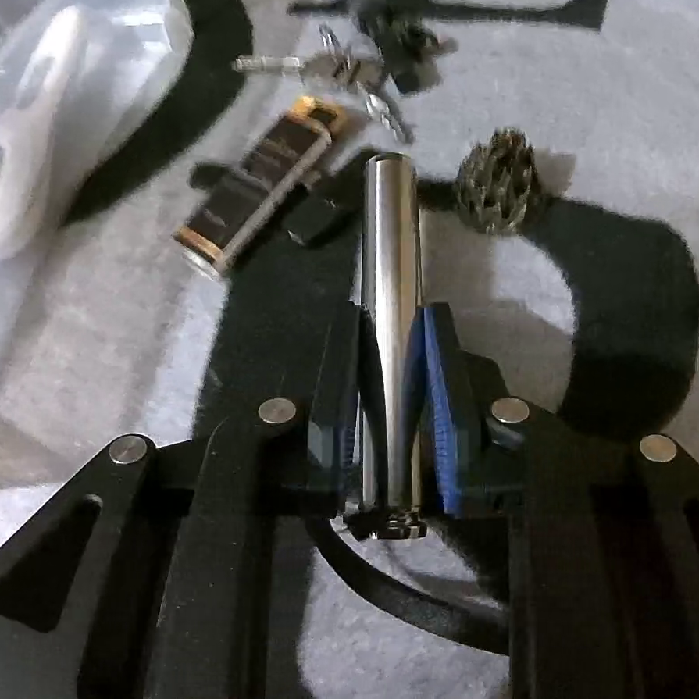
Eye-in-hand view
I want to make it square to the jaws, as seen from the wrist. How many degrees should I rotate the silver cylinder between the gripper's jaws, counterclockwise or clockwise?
0 degrees
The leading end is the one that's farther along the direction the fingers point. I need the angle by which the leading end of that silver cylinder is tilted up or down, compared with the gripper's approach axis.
46 degrees up
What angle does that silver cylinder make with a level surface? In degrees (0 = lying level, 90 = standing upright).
7 degrees
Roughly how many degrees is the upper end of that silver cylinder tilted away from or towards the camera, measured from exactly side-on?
14 degrees away
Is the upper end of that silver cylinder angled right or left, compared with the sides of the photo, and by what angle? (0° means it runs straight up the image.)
0 degrees
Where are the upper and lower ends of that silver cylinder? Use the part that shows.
(389, 154) and (390, 538)
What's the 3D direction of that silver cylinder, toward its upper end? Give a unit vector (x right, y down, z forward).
[0.03, -0.98, 0.19]
